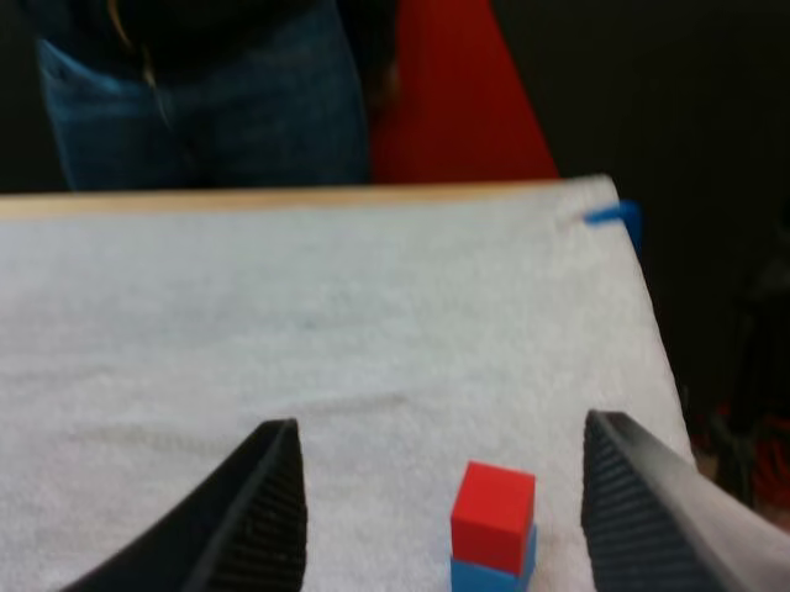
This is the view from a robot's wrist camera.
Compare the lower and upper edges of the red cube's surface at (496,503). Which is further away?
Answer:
upper
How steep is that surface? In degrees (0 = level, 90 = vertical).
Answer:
1 degree
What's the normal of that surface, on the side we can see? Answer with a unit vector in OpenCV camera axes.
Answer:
x=-0.09, y=-0.80, z=-0.60
